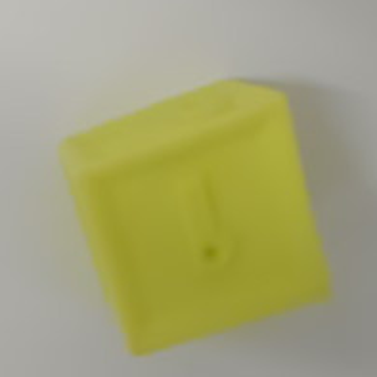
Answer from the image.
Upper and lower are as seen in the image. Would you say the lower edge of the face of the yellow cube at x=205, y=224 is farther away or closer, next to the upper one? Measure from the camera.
farther away
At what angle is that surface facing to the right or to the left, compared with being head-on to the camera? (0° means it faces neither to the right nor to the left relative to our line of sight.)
13° right
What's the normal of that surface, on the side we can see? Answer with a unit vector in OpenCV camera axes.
[0.20, 0.11, -0.97]
